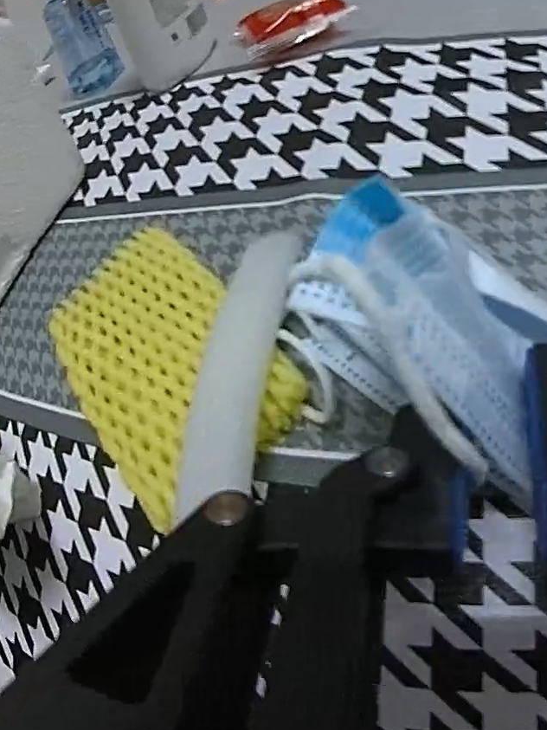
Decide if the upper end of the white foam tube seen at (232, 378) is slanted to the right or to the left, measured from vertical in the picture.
to the right
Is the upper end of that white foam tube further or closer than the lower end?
further
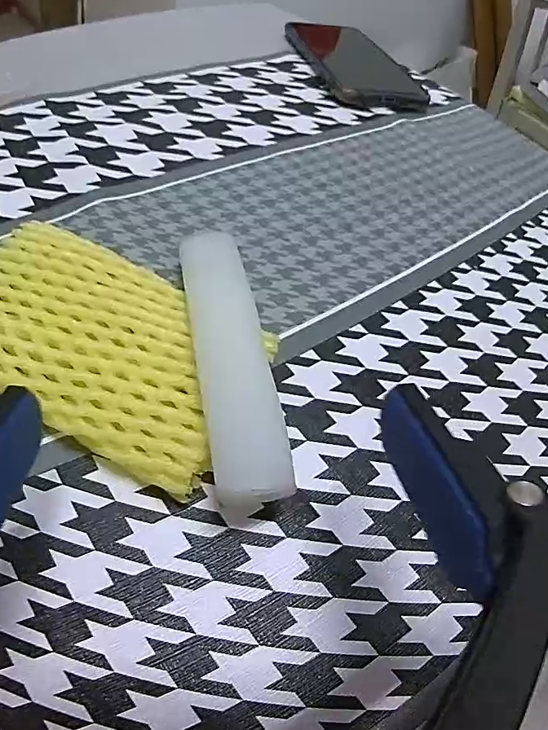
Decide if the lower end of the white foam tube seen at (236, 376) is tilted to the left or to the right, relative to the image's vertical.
to the right
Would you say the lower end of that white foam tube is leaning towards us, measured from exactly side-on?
yep
